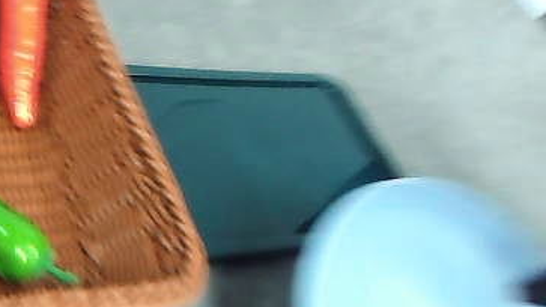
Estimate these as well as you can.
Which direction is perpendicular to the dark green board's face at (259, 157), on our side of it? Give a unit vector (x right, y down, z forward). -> (0.56, -0.61, -0.56)
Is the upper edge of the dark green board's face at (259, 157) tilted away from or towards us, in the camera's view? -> away
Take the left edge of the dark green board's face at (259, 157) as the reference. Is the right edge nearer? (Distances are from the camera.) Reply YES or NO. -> NO
